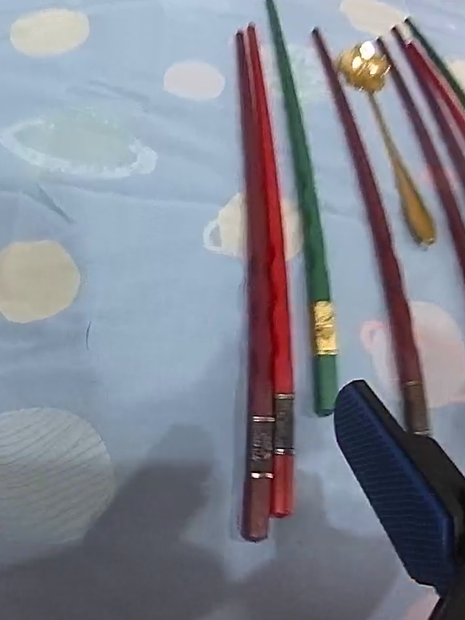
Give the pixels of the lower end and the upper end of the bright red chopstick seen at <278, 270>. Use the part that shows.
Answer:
<282, 516> and <249, 24>
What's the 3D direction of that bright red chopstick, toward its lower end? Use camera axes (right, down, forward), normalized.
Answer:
x=0.01, y=0.92, z=-0.40
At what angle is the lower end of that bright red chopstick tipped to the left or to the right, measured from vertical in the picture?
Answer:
Right by 4 degrees.
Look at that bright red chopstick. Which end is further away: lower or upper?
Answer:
Upper.
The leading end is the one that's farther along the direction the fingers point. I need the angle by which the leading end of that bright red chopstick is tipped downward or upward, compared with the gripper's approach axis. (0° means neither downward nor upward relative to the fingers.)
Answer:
Up by 44 degrees.
